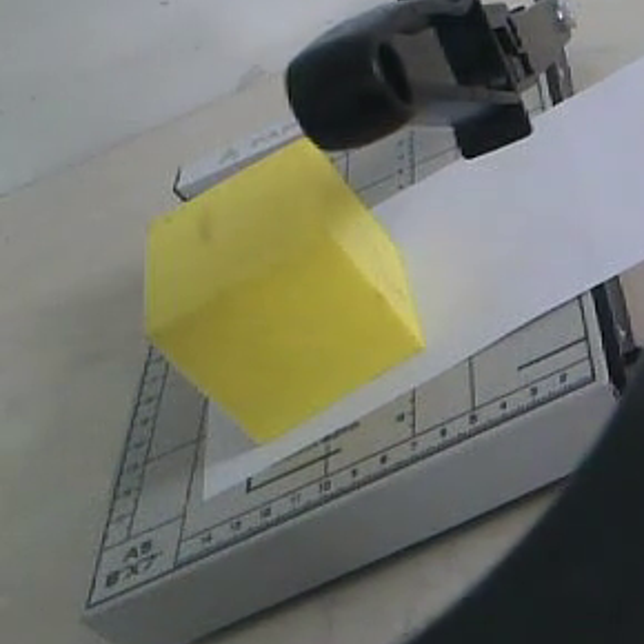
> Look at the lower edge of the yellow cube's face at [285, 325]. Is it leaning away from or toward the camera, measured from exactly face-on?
away
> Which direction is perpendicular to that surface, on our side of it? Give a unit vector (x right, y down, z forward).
x=0.12, y=0.60, z=-0.79
